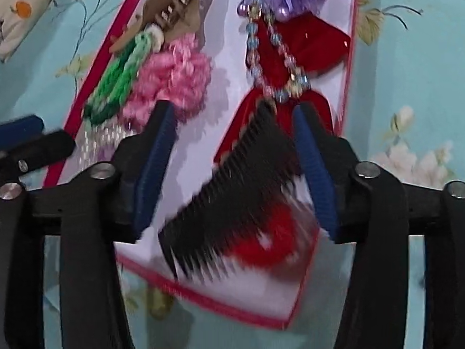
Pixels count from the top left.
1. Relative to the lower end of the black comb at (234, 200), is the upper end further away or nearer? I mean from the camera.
Nearer.
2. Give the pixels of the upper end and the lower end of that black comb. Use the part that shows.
(294, 122) and (168, 272)
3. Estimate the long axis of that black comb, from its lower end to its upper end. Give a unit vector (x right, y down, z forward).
x=0.52, y=-0.70, z=-0.48
